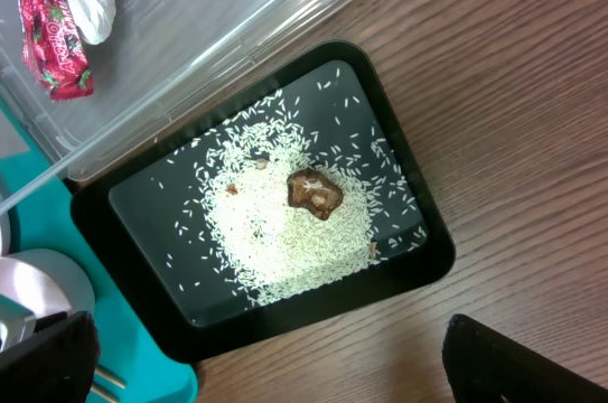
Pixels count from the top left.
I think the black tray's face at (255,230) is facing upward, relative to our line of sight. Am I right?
Nope
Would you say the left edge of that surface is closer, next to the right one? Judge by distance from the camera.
Nope
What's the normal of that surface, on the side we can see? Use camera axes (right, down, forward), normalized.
x=-0.11, y=0.32, z=-0.94
